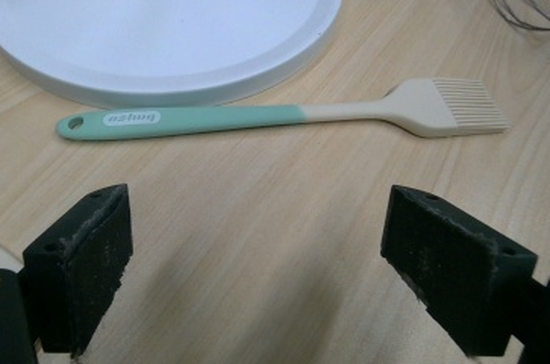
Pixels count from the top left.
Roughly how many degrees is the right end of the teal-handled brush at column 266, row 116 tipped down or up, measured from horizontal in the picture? 4 degrees up
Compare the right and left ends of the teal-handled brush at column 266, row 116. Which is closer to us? Left
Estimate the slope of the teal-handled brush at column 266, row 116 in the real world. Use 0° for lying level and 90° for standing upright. 0 degrees
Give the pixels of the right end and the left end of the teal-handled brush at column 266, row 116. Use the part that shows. column 512, row 101 and column 56, row 130
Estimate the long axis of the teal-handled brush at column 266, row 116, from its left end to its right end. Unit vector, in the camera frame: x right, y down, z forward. x=0.97, y=-0.08, z=0.21
